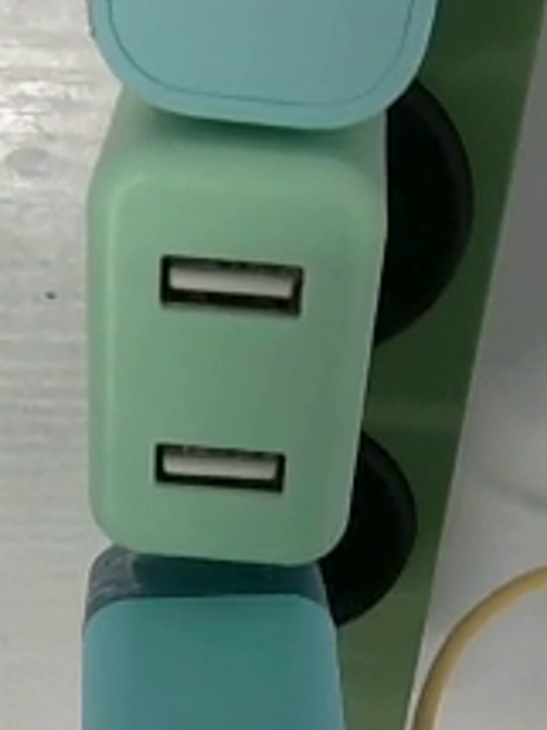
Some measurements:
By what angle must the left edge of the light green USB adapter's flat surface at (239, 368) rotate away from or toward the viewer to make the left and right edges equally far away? Turn it 3° toward the viewer
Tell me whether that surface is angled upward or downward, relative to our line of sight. Downward
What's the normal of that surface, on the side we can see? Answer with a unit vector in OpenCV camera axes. x=-0.03, y=0.41, z=-0.91
